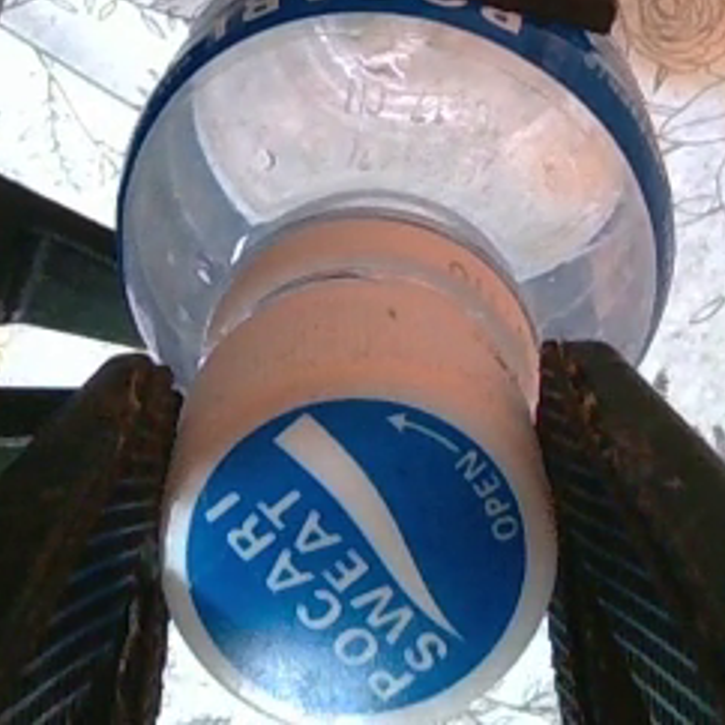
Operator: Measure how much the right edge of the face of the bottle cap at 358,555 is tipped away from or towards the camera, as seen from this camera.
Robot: 0 degrees.
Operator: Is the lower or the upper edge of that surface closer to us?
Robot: The upper edge.
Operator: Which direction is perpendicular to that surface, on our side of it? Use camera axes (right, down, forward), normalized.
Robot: (0.00, 0.38, -0.93)
